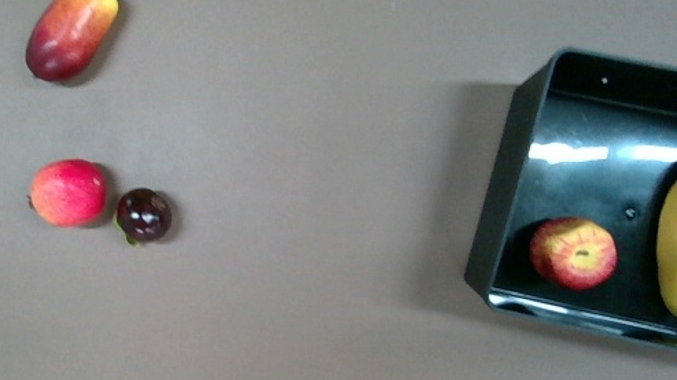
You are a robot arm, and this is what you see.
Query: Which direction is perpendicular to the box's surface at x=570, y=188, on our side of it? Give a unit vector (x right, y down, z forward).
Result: x=0.07, y=-0.01, z=-1.00
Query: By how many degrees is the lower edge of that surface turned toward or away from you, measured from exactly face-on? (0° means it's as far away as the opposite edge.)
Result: 0 degrees
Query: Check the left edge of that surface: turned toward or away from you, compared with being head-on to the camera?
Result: toward
